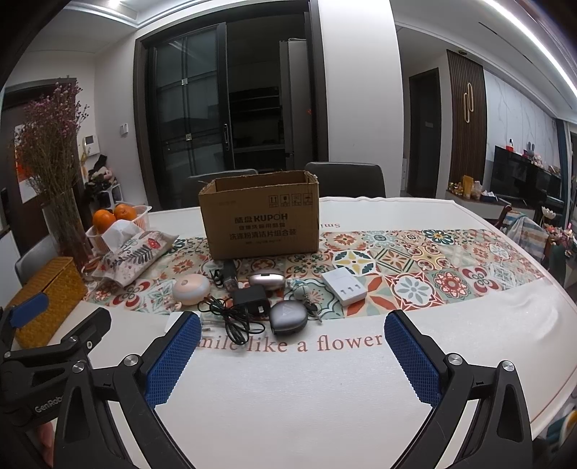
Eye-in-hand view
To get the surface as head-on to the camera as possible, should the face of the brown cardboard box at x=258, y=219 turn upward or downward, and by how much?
Turn it 24° upward
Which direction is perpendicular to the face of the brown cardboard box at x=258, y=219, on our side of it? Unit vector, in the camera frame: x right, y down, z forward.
[0.05, 0.46, -0.89]
